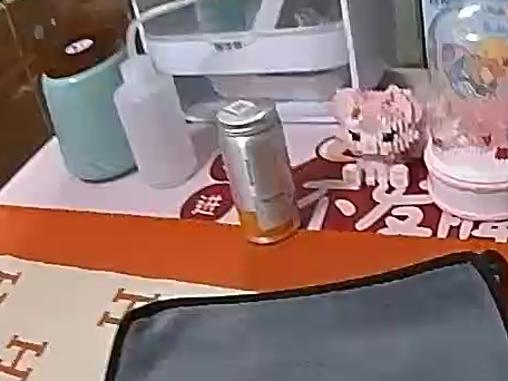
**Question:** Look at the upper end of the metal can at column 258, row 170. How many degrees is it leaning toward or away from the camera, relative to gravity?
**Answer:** 7 degrees away

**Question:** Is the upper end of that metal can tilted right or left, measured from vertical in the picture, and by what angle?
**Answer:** 11 degrees left

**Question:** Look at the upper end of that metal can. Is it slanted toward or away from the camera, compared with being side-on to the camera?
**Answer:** toward

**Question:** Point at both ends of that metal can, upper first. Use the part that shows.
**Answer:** column 245, row 98 and column 273, row 242

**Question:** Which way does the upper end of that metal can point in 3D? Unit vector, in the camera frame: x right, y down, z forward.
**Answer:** (-0.20, -0.88, -0.44)

